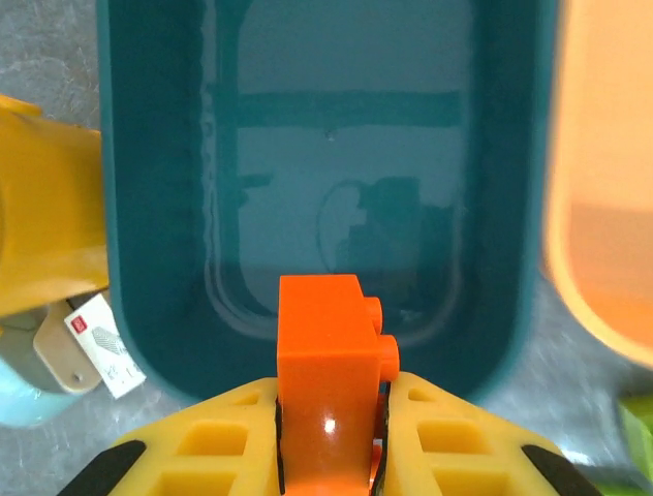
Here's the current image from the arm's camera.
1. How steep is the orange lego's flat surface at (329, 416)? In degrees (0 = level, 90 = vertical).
19°.
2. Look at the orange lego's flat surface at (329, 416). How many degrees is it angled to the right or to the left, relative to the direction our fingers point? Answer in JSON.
{"direction": "right", "degrees": 5}
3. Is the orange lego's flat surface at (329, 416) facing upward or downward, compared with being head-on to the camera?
Down.
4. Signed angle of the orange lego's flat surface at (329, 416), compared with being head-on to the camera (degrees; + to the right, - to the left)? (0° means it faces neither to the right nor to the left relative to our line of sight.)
6
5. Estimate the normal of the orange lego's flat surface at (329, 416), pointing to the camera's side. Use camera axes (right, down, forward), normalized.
[0.07, 0.35, -0.94]
